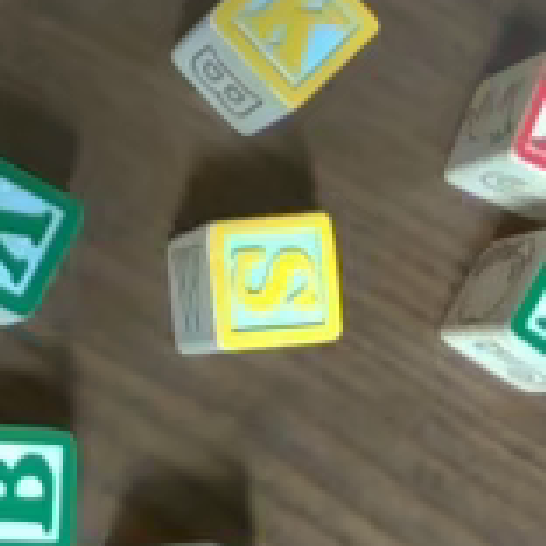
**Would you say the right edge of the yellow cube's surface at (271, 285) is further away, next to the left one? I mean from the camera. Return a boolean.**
true

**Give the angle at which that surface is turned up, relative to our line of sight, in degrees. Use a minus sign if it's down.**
5

